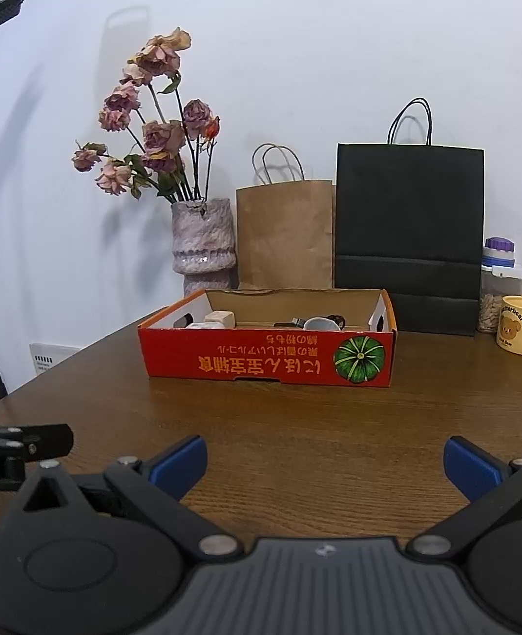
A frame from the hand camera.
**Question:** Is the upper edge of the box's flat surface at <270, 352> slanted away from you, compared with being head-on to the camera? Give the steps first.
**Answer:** Normal (right, down, forward): [-0.25, 0.33, -0.91]
Result: no

